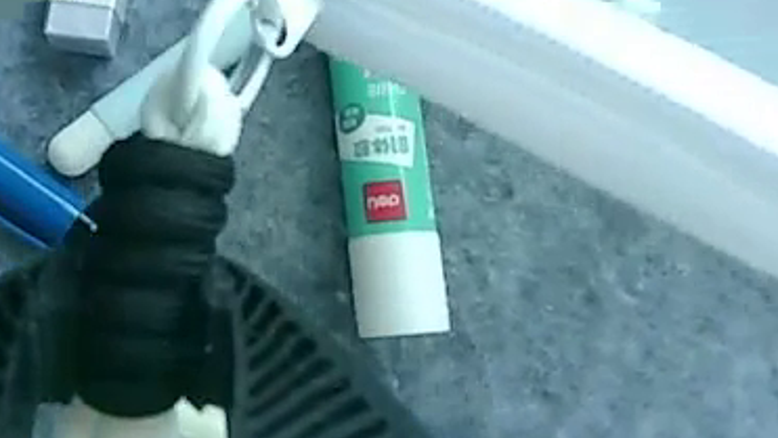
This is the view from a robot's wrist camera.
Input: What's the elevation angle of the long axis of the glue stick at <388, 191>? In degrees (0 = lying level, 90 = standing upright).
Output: 2 deg
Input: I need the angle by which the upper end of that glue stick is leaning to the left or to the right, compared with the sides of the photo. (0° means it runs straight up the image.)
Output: 7 deg left
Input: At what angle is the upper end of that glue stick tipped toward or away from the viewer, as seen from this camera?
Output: 7 deg away
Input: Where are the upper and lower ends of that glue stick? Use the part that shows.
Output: <372, 53> and <405, 335>
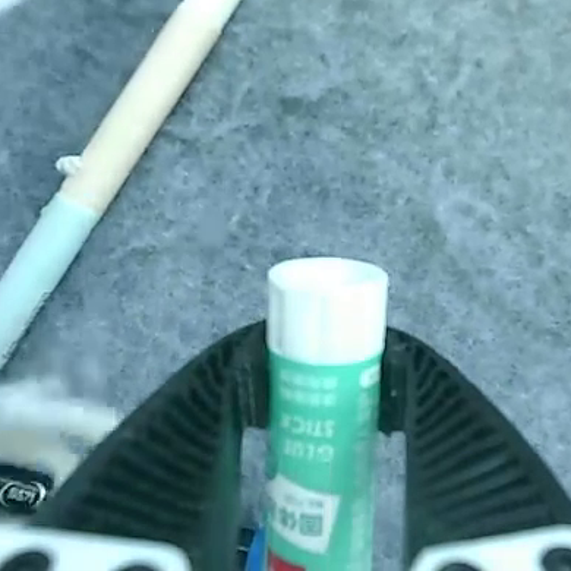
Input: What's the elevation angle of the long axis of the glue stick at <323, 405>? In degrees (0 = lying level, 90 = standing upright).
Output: 3 deg
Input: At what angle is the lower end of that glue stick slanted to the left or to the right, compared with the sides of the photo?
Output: 2 deg left
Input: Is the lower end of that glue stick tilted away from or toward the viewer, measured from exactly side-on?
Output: Away
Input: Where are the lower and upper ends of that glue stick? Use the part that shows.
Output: <317, 570> and <328, 260>
